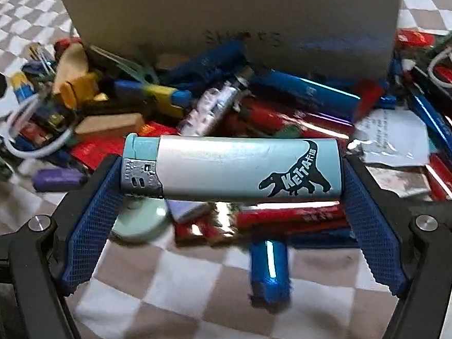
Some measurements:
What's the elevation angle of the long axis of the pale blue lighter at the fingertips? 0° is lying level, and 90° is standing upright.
7 deg
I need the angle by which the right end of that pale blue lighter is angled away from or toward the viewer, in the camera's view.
4 deg toward the viewer
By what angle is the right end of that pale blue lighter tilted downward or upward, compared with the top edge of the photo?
1 deg downward
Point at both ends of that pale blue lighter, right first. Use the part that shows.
(342, 169) and (120, 166)
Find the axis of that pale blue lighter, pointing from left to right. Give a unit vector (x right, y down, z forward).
x=1.00, y=0.01, z=-0.07
